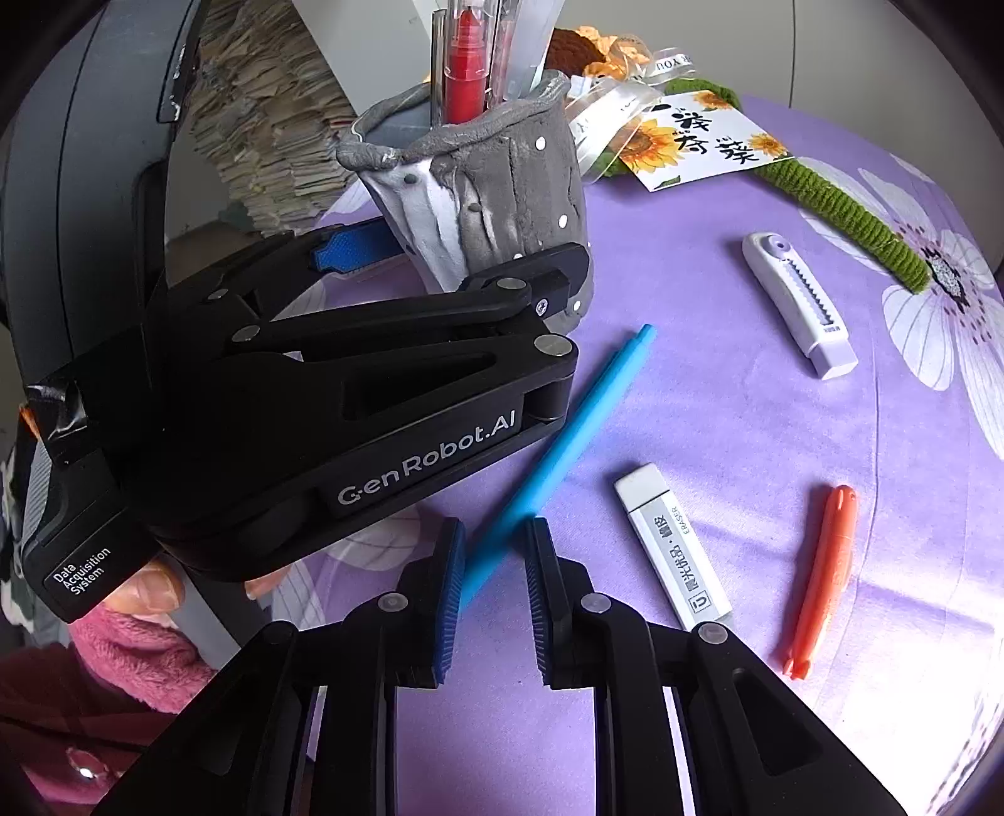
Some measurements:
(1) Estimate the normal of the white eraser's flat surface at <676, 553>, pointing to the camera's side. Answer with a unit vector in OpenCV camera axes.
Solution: (-0.25, -0.40, -0.88)
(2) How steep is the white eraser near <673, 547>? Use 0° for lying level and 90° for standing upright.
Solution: 2 degrees
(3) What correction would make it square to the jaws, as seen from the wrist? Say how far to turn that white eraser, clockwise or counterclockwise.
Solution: Turn it CW by 28 degrees
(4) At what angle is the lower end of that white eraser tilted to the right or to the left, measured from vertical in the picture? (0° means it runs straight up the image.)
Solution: Right by 26 degrees
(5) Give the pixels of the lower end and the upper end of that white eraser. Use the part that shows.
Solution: <709, 625> and <634, 470>
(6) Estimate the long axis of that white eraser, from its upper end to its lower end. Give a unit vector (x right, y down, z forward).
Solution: (0.37, 0.80, -0.47)
